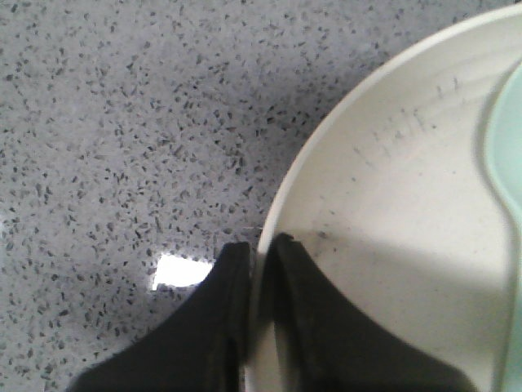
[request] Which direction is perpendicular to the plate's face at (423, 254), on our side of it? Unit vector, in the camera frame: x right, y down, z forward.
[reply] [-0.06, 0.02, -1.00]
